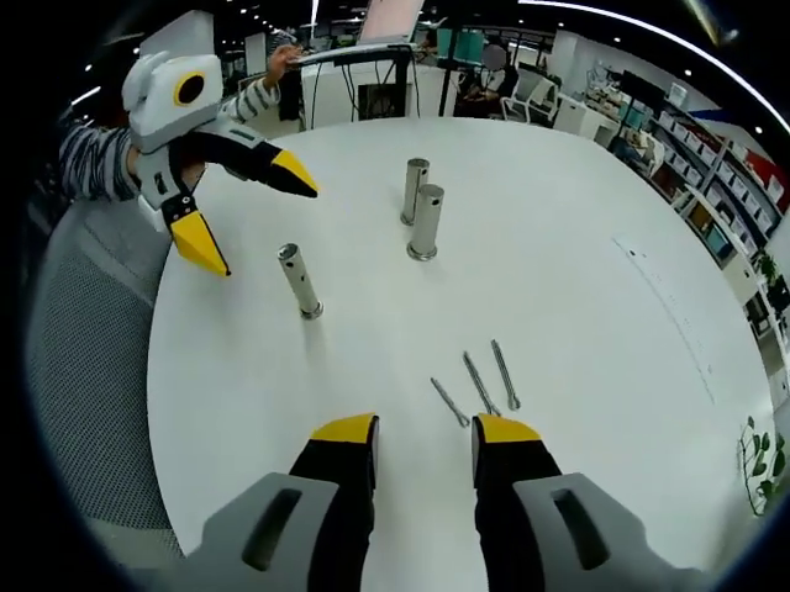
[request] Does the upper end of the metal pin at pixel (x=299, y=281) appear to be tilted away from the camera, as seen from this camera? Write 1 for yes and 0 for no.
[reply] 0
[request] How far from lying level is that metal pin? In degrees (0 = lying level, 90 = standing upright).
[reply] 89 deg
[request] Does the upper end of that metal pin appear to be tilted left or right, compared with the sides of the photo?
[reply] left
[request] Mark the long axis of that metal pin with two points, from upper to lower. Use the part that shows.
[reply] (x=286, y=244) and (x=315, y=318)
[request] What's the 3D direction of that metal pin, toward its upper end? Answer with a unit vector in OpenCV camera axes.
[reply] [0.03, -0.57, -0.82]
